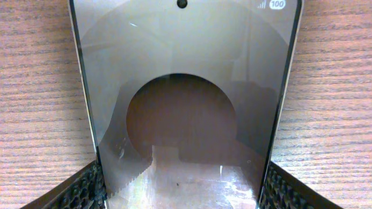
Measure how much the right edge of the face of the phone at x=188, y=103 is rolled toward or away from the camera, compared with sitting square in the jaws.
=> Toward by 1°
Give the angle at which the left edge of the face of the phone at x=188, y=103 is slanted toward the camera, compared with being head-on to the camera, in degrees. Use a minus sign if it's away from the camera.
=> -1
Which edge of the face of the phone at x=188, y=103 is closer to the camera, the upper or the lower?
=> Upper
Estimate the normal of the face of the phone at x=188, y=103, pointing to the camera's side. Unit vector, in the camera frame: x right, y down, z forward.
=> x=-0.03, y=0.38, z=-0.93
